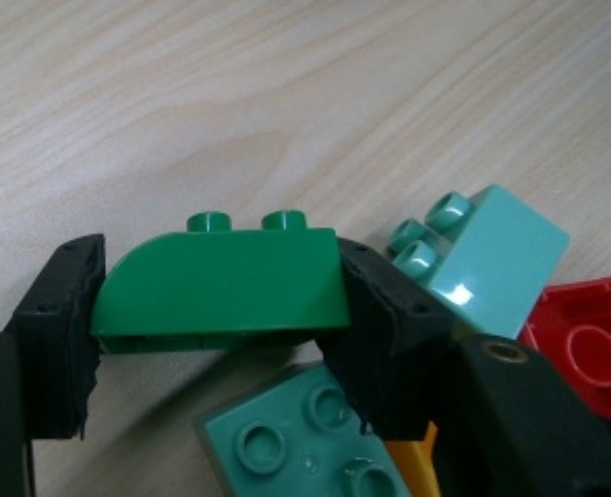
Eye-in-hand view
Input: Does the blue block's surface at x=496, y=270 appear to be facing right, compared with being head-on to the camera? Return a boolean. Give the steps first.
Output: Normal (right, down, forward): x=0.34, y=-0.31, z=-0.89
Result: true
